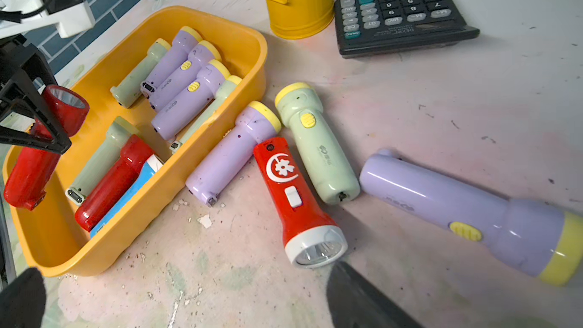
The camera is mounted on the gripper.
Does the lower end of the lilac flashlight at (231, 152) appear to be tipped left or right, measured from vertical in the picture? Left.
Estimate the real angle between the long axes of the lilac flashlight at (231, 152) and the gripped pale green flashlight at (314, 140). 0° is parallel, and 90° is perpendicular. 56°.
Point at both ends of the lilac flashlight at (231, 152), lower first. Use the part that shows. (196, 197) and (267, 107)
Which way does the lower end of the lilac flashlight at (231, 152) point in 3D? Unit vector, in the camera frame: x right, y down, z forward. [-0.60, 0.77, -0.22]
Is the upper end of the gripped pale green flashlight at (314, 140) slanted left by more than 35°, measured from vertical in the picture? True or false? False.
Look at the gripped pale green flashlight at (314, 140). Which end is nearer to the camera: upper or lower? The lower end.
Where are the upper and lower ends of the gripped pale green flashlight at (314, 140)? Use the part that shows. (288, 85) and (343, 201)
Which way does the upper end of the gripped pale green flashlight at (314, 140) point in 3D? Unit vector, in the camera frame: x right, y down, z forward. [-0.32, -0.85, 0.41]
